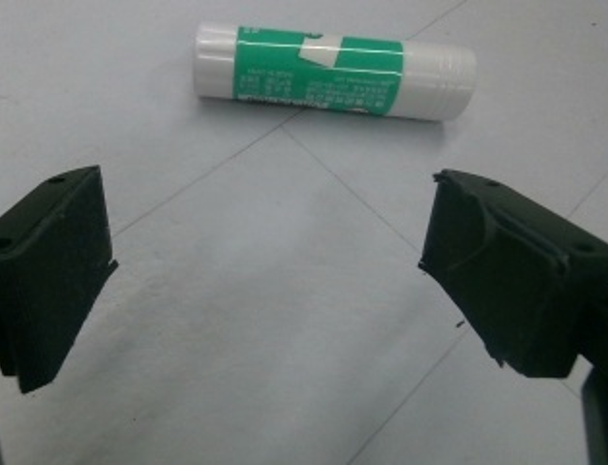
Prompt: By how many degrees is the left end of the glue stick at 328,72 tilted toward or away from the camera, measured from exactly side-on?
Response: 8° toward

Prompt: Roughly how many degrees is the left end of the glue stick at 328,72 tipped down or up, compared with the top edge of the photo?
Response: 7° up

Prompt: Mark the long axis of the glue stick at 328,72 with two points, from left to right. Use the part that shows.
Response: 194,57 and 473,90

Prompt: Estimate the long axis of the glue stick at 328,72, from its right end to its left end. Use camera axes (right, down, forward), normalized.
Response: x=-0.98, y=-0.12, z=-0.13

